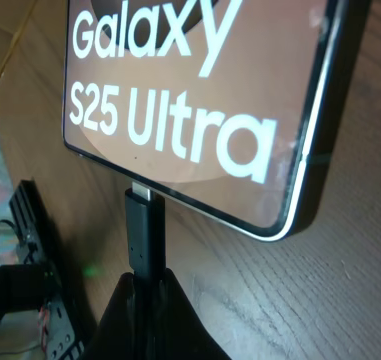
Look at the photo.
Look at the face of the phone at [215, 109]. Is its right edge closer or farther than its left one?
Closer.

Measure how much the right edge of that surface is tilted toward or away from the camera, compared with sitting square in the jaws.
49° toward.

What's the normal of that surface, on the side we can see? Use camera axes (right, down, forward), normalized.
x=-0.64, y=0.10, z=-0.76

